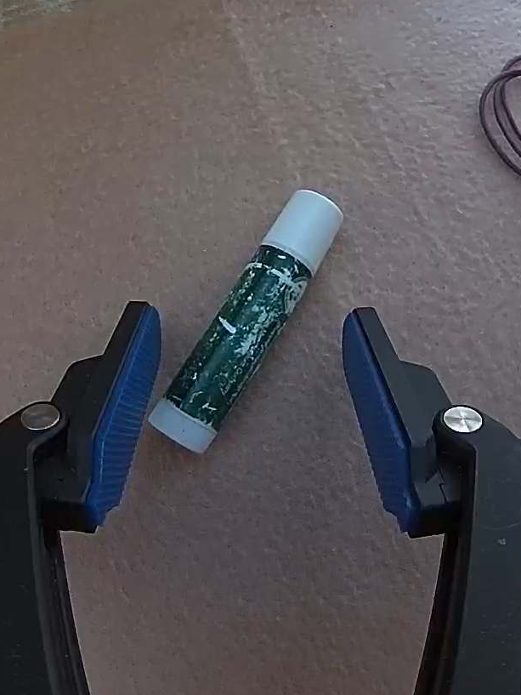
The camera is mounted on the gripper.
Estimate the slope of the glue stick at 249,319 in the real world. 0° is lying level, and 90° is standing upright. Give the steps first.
Ends: upper 324,195; lower 170,440
Axis, lower to upper (right, down, forward): [0.51, -0.85, 0.14]
Up: [0.08, -0.12, -0.99]
Result: 0 degrees.
